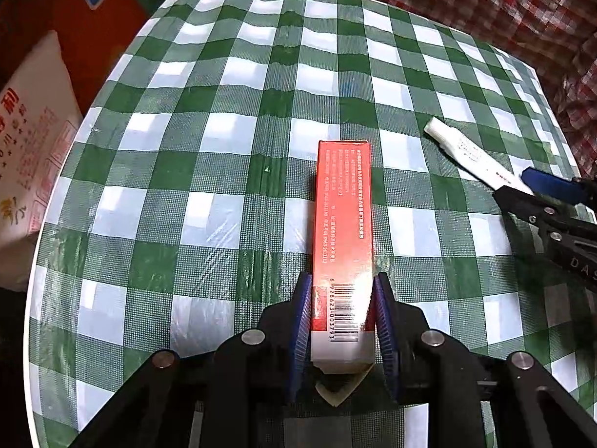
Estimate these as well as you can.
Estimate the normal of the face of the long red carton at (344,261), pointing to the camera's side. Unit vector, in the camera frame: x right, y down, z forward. [-0.05, -0.39, -0.92]
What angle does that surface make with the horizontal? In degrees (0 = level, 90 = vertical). 8 deg
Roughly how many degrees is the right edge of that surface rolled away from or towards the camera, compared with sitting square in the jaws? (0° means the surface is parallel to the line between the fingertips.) 5 deg away from the camera
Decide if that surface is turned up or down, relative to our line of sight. Up
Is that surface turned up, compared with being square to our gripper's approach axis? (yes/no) Yes
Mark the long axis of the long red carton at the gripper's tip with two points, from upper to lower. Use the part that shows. (347,141) and (340,373)
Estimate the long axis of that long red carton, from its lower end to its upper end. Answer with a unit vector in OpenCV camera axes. [0.09, -0.92, 0.38]
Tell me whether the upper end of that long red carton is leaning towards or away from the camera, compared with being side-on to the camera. Away from the camera
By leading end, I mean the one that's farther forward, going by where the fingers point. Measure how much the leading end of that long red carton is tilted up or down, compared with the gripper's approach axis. 48 deg up
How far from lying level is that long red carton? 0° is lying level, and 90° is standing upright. 0 deg
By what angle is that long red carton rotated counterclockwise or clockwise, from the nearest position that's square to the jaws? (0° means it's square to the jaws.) 2 deg clockwise
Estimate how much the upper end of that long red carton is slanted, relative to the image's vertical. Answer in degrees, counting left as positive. -2
